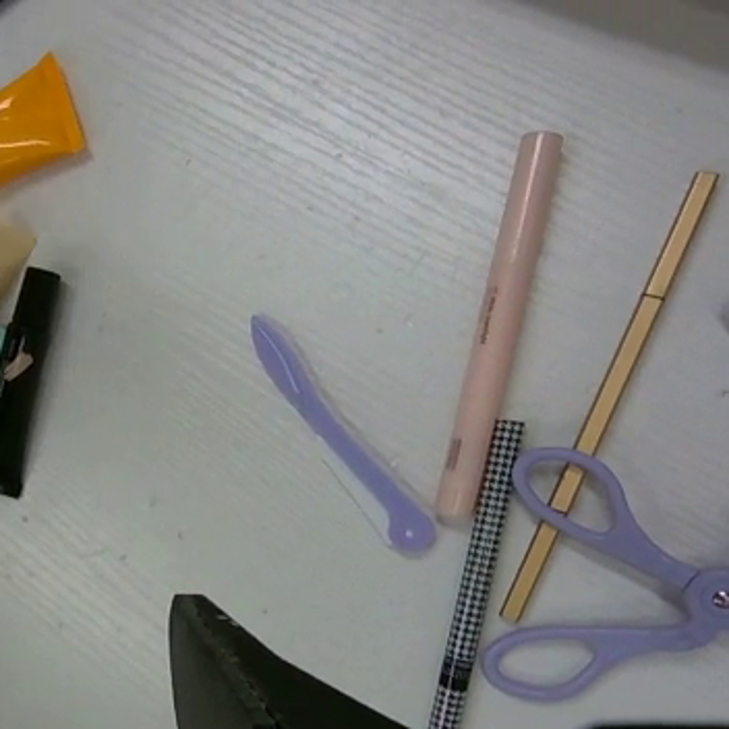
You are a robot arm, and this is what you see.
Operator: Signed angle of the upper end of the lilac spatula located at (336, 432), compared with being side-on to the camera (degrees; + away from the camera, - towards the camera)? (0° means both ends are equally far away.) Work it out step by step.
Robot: Ends: upper (247, 320); lower (430, 549)
Axis, lower to upper (right, down, forward): [-0.62, -0.76, 0.18]
Result: 8
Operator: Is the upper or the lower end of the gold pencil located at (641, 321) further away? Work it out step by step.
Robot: Ends: upper (709, 172); lower (583, 453)
Axis, lower to upper (right, down, forward): [0.34, -0.94, 0.11]
Result: Upper
